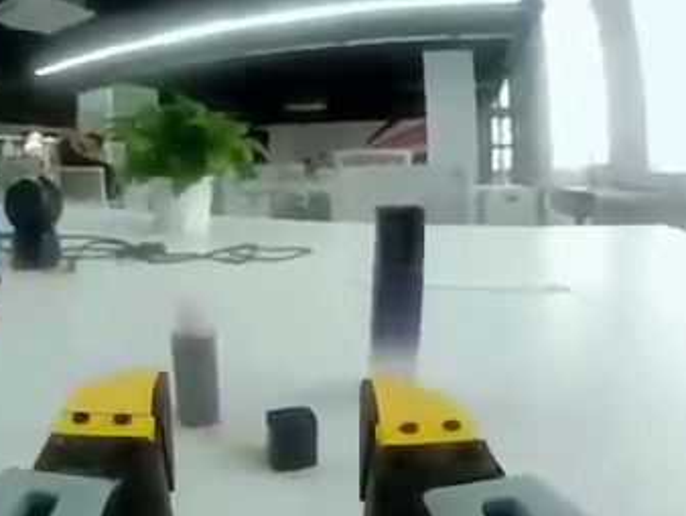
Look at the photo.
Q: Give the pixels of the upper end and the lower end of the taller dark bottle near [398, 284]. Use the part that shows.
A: [402, 206] and [393, 362]
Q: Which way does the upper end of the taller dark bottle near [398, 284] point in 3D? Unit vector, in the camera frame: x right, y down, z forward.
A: (0.02, -0.98, -0.19)
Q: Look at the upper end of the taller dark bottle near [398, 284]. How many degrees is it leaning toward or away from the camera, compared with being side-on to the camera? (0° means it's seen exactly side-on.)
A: 15 degrees toward
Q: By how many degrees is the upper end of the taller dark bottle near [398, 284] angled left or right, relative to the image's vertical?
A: 3 degrees right
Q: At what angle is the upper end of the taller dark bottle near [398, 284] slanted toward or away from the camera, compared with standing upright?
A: 1 degree away
